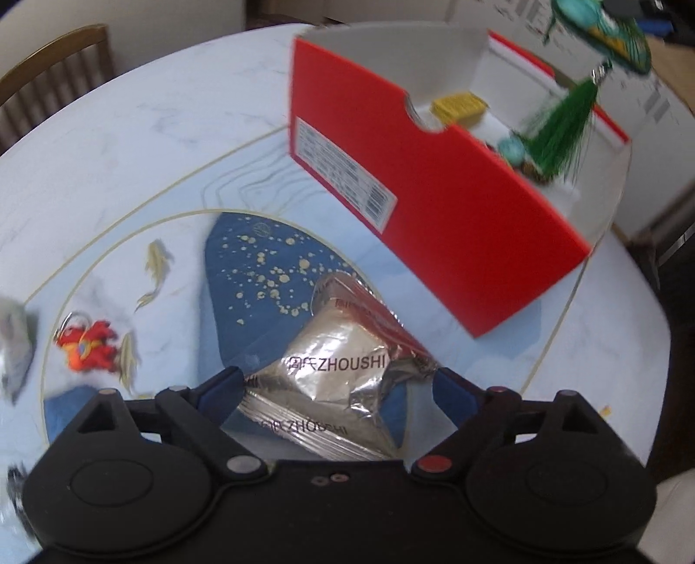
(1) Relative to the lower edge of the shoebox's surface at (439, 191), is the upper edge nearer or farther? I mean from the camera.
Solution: Nearer.
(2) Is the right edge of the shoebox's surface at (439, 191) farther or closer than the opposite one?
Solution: Closer.
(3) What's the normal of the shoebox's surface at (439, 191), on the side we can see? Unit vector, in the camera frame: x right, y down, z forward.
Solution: x=-0.74, y=0.53, z=-0.41
